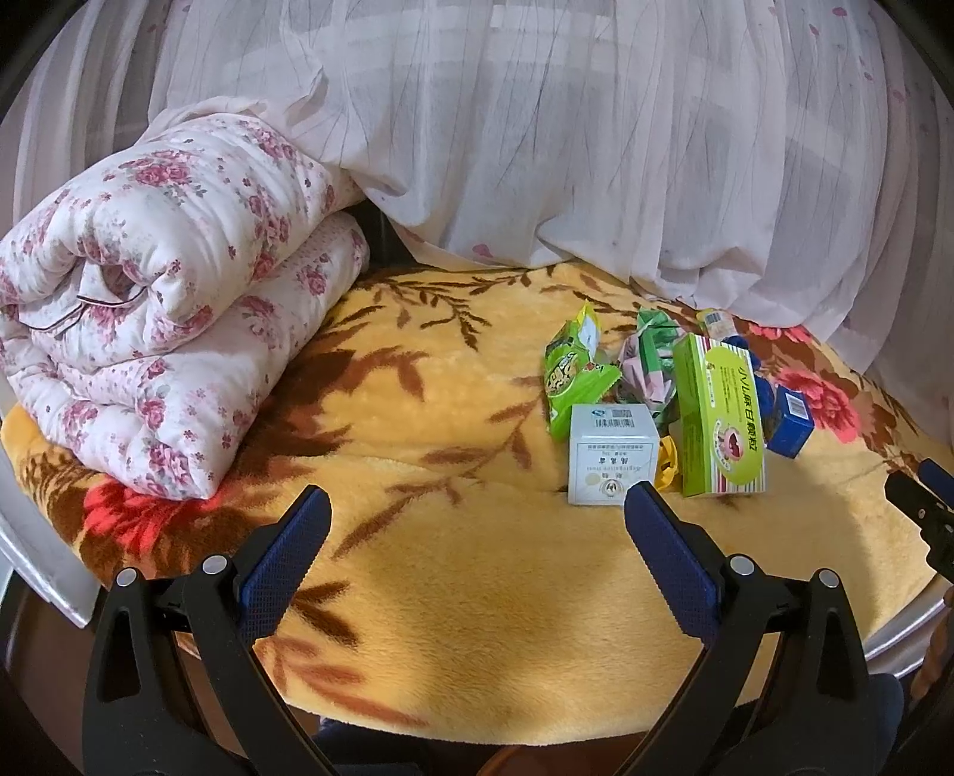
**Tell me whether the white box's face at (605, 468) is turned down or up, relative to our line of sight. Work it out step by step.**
Normal (right, down, forward): [-0.26, 0.30, -0.92]
Result: down

